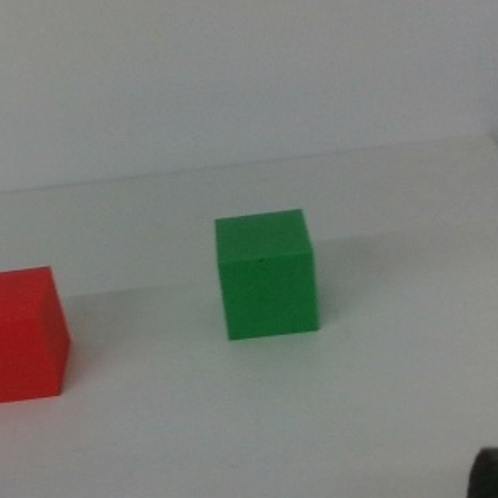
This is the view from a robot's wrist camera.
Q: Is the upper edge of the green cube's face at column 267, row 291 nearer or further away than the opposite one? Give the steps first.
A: Normal (right, down, forward): (0.06, 0.53, -0.84)
Result: nearer
